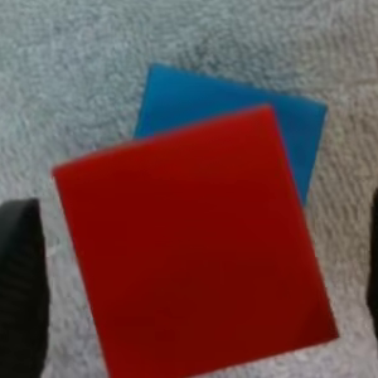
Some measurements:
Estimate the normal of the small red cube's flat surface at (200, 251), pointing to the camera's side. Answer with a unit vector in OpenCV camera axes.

(-0.03, 0.10, -0.99)

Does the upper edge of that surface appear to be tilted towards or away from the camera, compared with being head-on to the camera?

Towards the camera

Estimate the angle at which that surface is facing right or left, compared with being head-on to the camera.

Left by 1°

